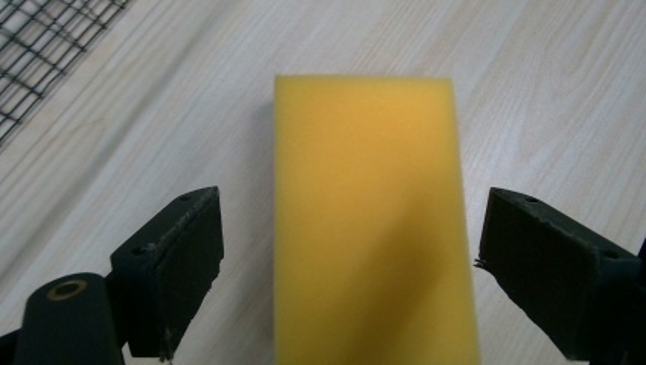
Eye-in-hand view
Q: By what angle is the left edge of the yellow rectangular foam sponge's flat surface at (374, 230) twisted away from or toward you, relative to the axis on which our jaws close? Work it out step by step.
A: Normal (right, down, forward): [0.07, -0.17, -0.98]
Line between the fingertips: [1.00, 0.00, 0.00]
Result: toward me by 4 deg
